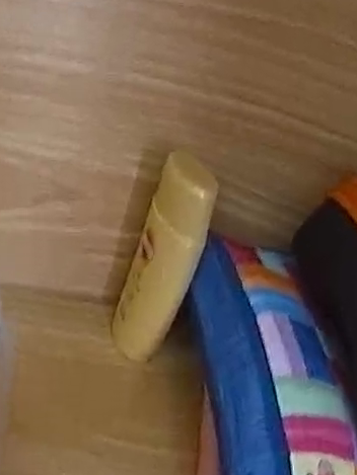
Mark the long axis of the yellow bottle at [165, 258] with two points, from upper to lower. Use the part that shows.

[197, 157] and [125, 357]

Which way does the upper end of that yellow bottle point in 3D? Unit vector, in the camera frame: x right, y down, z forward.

[0.33, -0.82, -0.46]

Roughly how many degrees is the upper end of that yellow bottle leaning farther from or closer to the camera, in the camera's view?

30 degrees closer.

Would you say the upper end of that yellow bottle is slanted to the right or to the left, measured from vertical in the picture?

Right.

